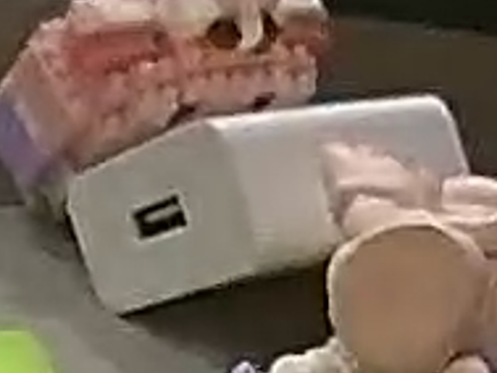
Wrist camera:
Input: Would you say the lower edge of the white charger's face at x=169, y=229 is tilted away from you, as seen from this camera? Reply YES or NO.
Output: YES
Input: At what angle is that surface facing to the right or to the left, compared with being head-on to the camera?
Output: To the left by 44°.
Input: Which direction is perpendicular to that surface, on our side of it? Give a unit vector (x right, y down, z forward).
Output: [-0.66, 0.09, -0.74]
